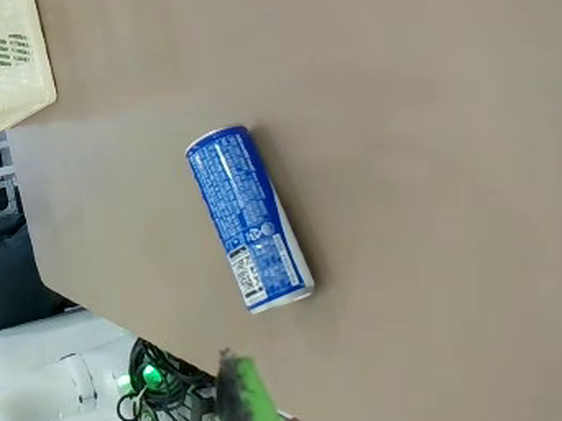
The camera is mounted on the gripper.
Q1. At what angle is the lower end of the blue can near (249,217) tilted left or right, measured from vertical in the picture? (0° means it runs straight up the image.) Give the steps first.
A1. Ends: lower (281,305); upper (214,130)
Result: right by 21°

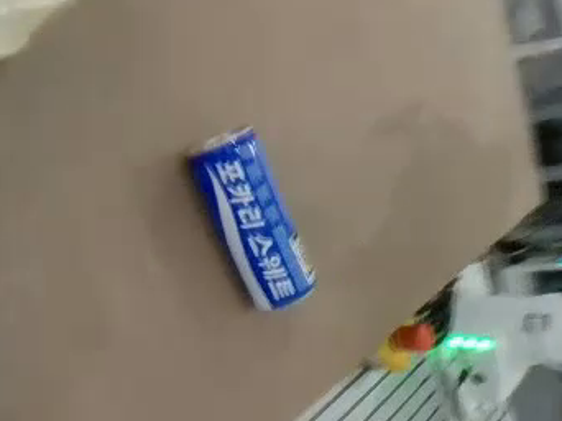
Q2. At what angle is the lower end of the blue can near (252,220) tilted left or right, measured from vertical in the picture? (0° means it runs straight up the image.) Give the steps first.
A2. Ends: lower (287,304); upper (220,135)
Result: right by 22°

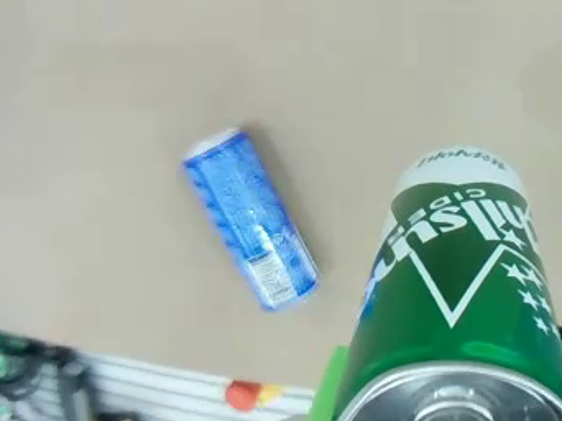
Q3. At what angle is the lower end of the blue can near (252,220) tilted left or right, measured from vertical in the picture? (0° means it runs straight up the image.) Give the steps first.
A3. Ends: lower (295,303); upper (212,137)
Result: right by 27°

